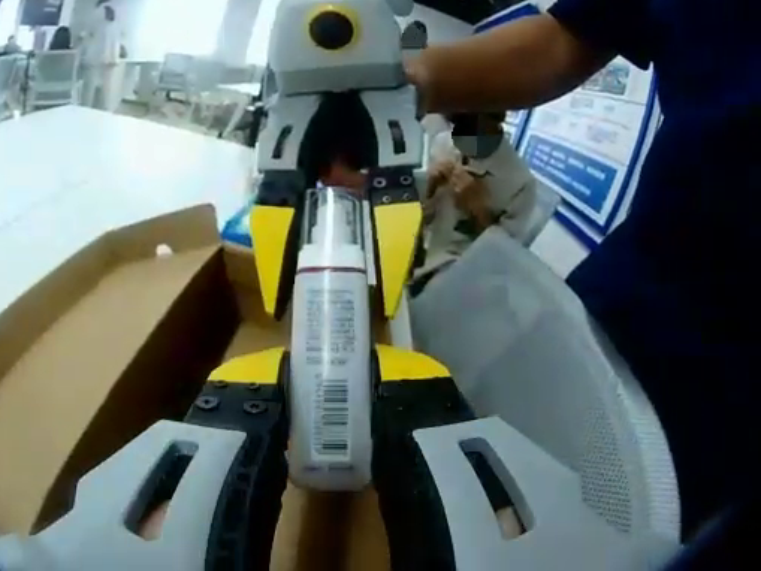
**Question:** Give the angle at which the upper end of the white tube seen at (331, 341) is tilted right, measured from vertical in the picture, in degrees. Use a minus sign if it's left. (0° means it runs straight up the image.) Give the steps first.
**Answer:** Ends: upper (333, 189); lower (328, 489)
Result: 1

